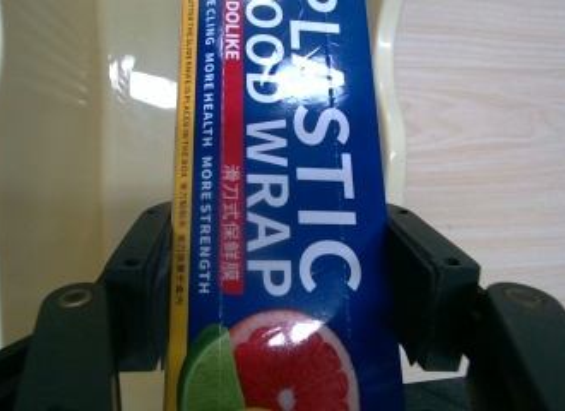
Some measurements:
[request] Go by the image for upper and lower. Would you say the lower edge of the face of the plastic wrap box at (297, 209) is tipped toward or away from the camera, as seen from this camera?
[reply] Toward
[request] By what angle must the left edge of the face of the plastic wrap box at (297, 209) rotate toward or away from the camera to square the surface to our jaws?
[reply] Turn it away from the camera by 5 degrees
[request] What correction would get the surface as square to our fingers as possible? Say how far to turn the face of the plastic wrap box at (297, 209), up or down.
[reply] Turn it down by 33 degrees
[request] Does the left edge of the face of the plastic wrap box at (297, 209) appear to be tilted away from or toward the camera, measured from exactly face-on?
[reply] Toward
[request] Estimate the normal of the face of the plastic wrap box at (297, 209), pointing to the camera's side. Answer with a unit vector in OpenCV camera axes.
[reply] x=0.21, y=-0.27, z=-0.94
